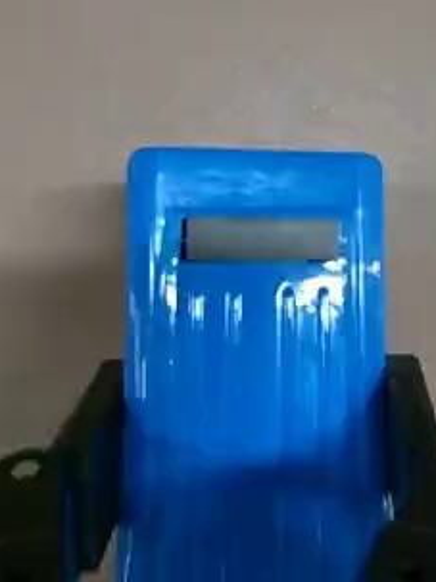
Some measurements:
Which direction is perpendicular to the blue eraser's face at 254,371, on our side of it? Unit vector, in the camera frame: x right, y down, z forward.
[0.00, 0.12, -0.99]
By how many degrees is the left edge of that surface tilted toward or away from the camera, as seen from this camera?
Toward the camera by 3°.
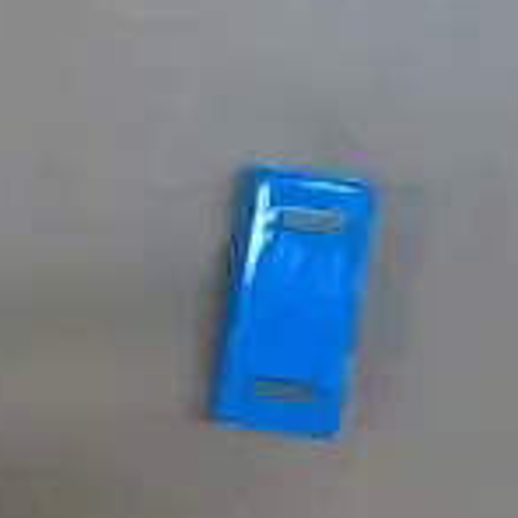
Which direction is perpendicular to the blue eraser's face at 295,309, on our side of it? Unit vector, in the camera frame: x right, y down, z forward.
[0.01, 0.14, -0.99]
